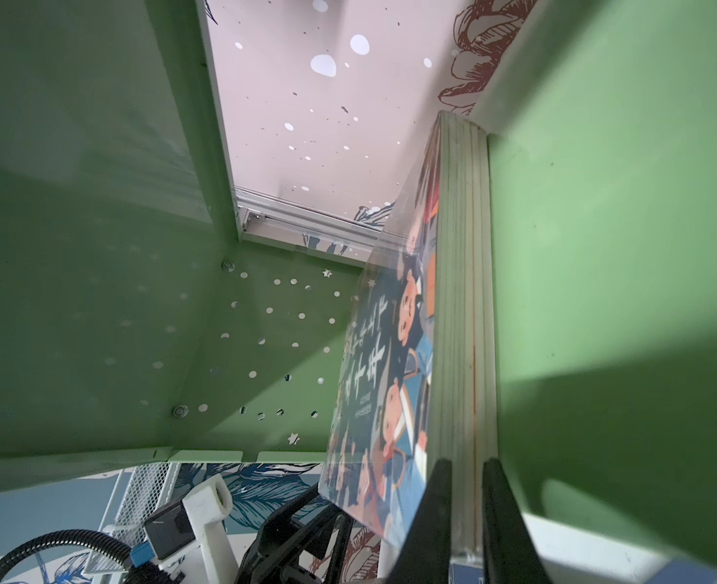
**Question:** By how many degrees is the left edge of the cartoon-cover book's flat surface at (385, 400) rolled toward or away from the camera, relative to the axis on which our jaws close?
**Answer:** 63° away

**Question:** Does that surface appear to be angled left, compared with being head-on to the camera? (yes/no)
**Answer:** Yes

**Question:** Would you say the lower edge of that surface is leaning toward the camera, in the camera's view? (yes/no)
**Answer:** Yes

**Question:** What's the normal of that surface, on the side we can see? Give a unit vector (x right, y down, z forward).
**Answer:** (-0.97, -0.20, -0.11)

